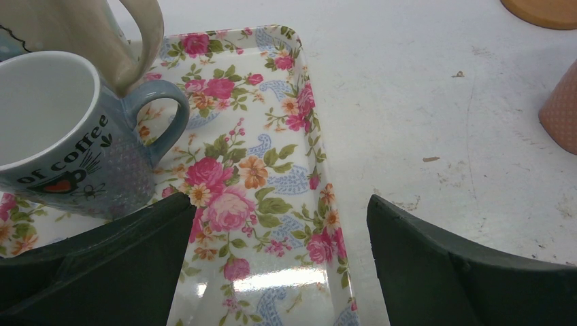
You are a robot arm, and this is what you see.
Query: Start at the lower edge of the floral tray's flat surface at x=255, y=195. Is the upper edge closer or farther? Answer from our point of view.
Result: farther
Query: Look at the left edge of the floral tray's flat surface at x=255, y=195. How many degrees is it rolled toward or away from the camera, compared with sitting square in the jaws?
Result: 1 deg away from the camera
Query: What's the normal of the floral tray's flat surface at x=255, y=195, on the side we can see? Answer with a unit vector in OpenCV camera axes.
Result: [-0.02, -0.47, -0.88]
